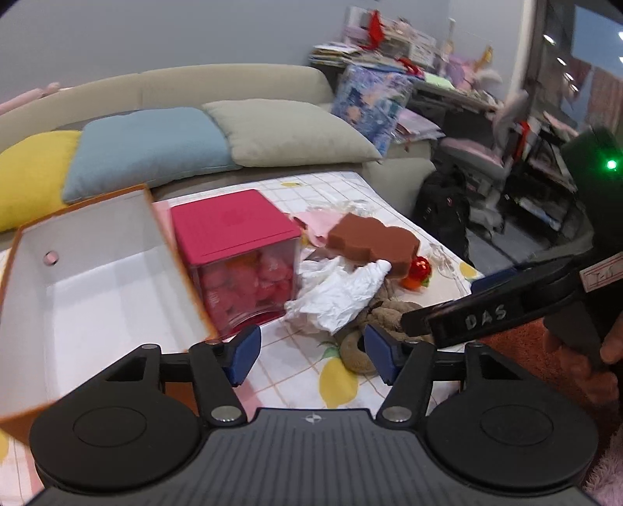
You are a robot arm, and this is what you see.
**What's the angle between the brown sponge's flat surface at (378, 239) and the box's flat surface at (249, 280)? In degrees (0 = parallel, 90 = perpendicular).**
88 deg

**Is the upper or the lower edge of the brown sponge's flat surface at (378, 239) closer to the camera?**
The lower edge

